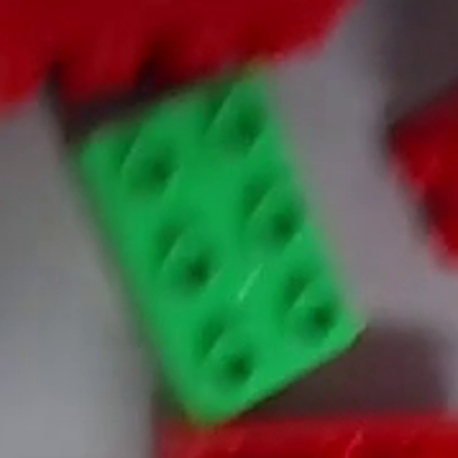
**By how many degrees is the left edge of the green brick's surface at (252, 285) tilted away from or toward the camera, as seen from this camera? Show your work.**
Normal (right, down, forward): (0.35, -0.01, -0.94)
Result: Toward by 22°

